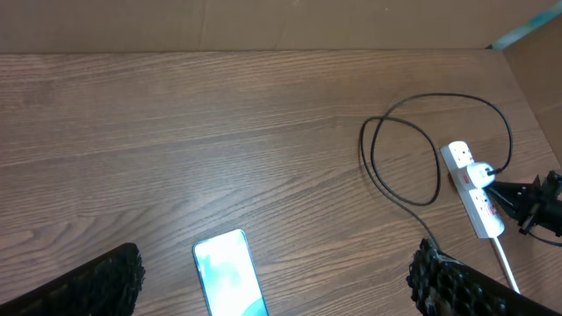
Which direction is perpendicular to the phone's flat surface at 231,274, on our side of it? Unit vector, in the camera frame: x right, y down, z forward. [0.30, -0.30, -0.91]
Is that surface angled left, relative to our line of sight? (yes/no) no
